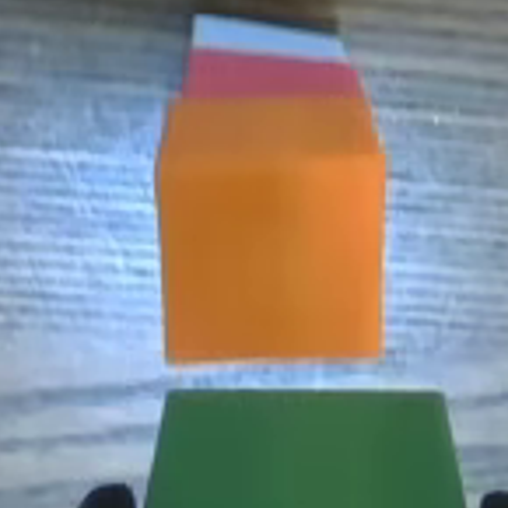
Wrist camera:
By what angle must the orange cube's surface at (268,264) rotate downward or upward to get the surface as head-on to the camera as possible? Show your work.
Normal (right, down, forward): (-0.02, 0.31, -0.95)
Result: Turn it 19 deg upward.
